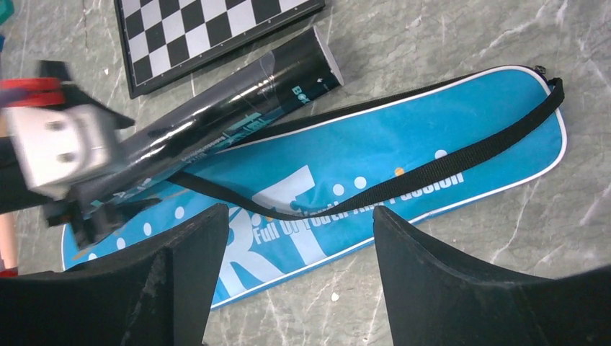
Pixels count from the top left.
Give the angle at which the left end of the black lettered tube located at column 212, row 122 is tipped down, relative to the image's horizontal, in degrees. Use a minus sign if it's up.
32
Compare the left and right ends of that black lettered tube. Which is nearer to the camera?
Right
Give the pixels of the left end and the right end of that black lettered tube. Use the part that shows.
column 78, row 206 and column 329, row 50
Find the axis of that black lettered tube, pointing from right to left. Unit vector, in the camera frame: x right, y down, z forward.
[-0.86, 0.44, 0.27]
